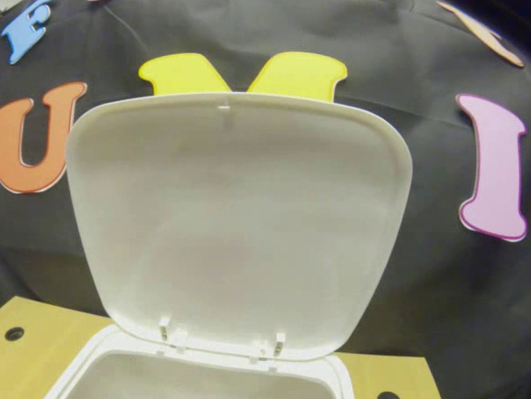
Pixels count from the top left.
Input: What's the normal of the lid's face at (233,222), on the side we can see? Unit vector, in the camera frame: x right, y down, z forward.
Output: [0.03, 0.27, -0.96]
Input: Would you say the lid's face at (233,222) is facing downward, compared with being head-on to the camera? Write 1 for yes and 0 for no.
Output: 1
